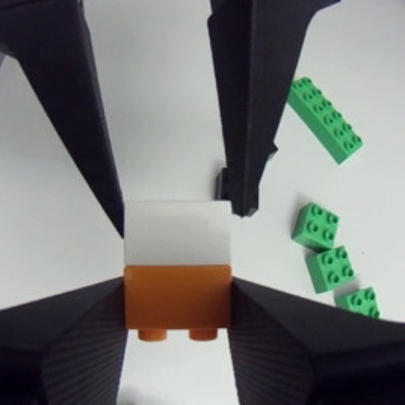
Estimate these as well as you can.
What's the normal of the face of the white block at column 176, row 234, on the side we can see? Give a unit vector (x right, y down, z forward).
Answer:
[0.10, -0.13, -0.99]
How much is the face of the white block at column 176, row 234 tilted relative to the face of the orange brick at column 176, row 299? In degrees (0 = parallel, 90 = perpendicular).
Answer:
1°
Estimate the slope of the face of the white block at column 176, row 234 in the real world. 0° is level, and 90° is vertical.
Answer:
16°
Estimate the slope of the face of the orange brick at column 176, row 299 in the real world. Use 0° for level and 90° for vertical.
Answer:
17°
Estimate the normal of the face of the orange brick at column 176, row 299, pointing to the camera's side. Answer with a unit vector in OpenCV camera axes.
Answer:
[0.09, -0.11, -0.99]
